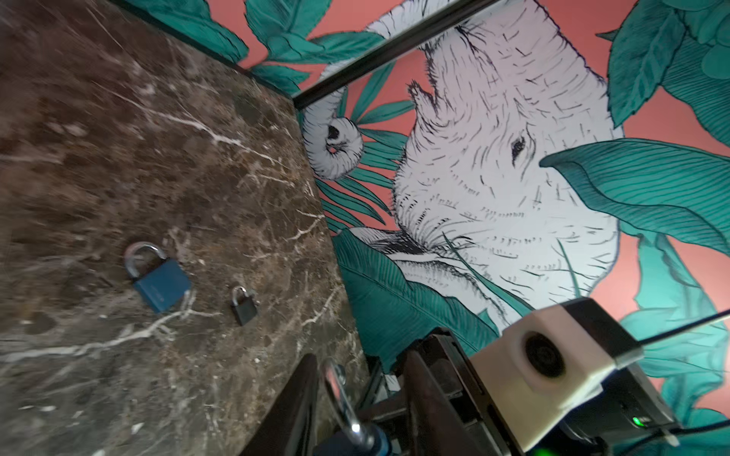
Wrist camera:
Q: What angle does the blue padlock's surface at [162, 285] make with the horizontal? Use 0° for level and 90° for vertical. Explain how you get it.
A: Normal (right, down, forward): [0.89, -0.25, -0.38]
Up: [0.90, -0.26, -0.35]
Result: 2°
